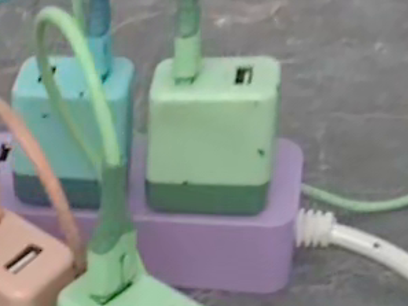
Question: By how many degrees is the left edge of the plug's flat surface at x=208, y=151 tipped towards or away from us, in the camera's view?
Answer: away by 6°

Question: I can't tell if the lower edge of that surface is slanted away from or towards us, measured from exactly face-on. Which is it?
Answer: away

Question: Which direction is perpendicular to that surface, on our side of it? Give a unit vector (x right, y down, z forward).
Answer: [-0.09, 0.52, -0.85]

